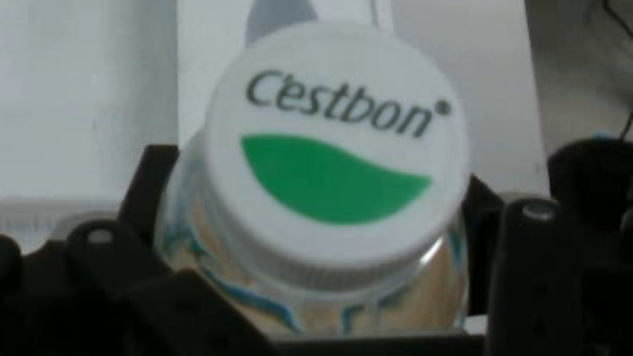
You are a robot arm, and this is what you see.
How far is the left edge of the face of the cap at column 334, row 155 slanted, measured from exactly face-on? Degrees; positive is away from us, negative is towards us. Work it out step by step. Normal (right, down, forward): [0.10, -0.47, -0.88]
Result: -8
